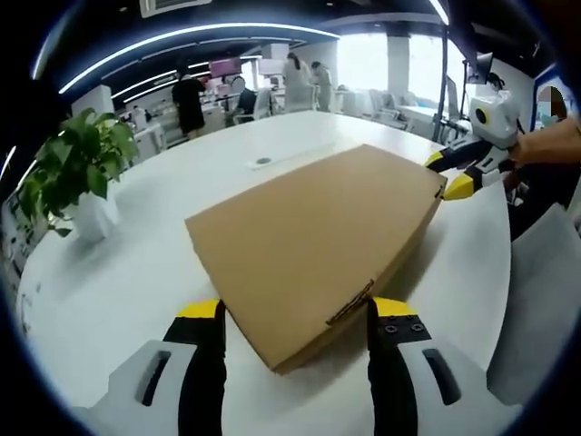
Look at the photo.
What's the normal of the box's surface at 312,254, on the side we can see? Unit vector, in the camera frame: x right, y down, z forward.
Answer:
[-0.07, -0.76, -0.64]
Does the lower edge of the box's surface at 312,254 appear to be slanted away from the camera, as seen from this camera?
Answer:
no
